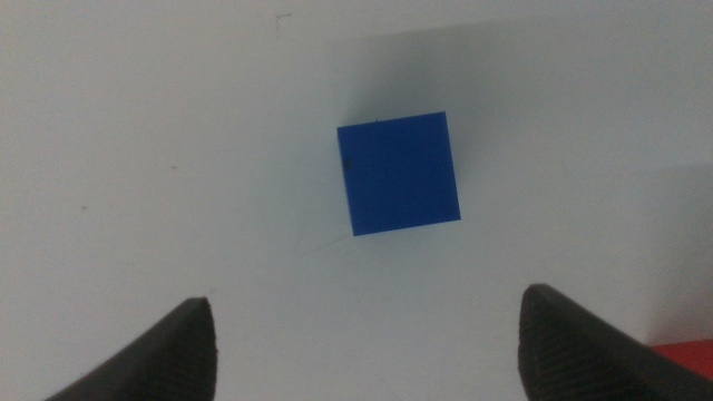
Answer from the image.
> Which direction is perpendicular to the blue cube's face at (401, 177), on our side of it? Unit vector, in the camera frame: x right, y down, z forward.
(0.02, 0.03, -1.00)
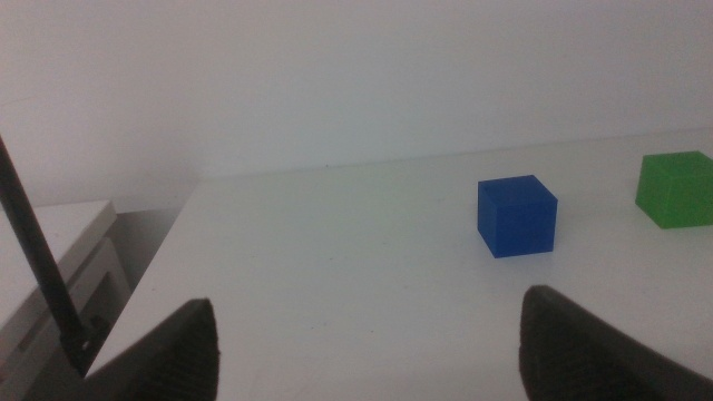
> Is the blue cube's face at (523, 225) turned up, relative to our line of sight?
no
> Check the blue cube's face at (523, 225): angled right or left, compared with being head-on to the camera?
right
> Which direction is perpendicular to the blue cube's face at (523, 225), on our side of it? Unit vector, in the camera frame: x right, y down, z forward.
(0.07, 0.46, -0.88)
